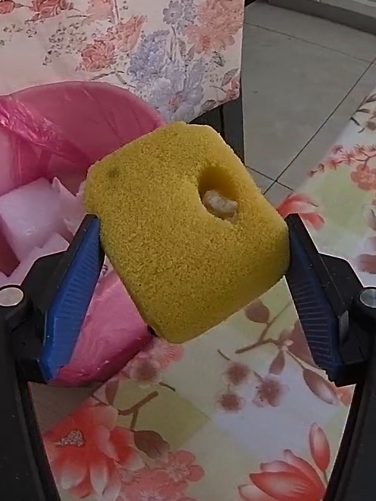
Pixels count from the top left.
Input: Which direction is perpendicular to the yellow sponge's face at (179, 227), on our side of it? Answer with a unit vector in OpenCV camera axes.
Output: [-0.09, -0.33, -0.94]
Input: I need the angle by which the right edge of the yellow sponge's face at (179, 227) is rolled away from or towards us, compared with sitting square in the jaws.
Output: 5° towards.
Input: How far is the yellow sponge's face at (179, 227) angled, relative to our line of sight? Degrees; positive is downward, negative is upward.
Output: -23
